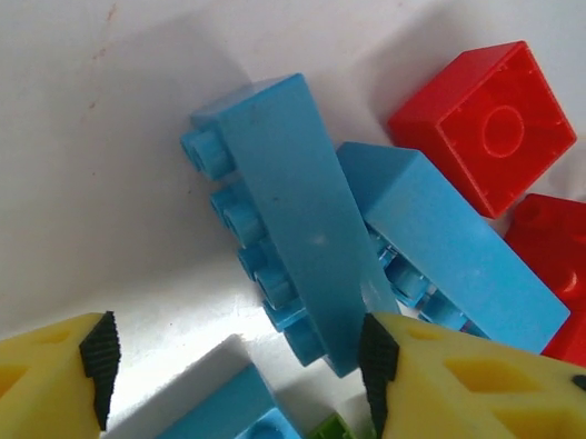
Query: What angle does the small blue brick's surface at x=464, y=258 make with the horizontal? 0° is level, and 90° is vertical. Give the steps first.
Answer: Normal (right, down, forward): [0.37, 0.24, -0.90]
Up: [0.38, 0.23, -0.90]
Result: 1 deg
